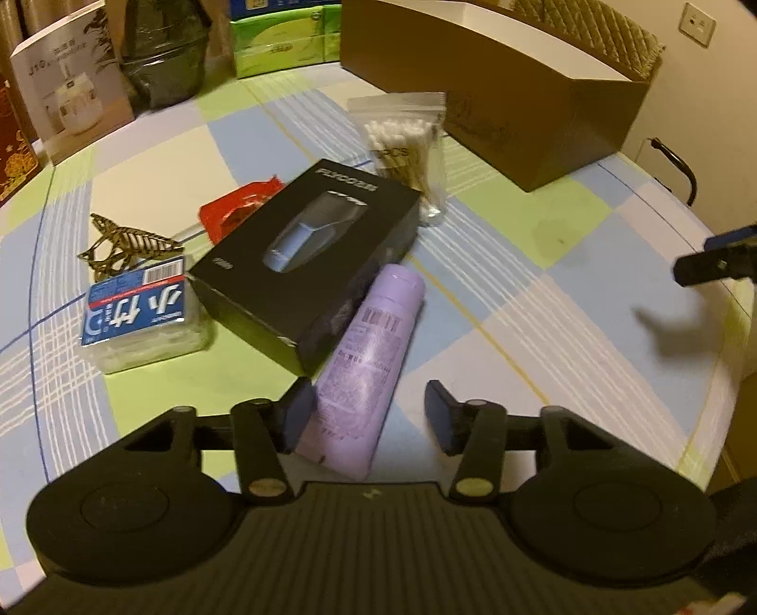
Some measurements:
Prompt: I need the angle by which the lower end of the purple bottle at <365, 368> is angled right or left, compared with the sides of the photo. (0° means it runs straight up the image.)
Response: 20° left

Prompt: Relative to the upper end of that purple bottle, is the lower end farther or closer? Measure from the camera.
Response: closer

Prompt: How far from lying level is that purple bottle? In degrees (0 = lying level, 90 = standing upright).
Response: 6°

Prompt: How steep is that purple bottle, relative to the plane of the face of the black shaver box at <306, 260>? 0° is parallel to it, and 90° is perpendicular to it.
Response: 8°

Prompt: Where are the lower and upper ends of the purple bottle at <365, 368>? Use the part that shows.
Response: <327, 469> and <402, 266>

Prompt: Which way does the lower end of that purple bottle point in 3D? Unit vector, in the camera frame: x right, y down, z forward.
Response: (-0.32, 0.84, -0.43)

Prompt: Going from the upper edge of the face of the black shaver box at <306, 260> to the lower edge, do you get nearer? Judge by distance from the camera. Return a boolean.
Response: true

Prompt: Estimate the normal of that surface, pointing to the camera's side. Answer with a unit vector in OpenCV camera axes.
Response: (0.07, -0.55, -0.83)

